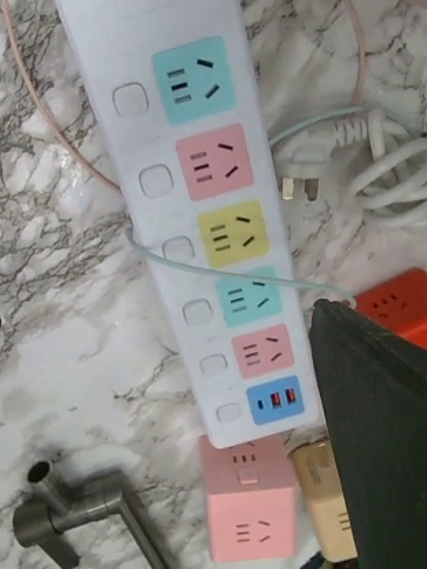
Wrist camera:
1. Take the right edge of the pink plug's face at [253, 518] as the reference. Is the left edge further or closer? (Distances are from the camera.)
closer
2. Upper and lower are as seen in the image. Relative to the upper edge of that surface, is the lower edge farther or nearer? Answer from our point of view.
farther
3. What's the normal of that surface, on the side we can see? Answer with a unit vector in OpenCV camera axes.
(0.09, 0.42, -0.90)
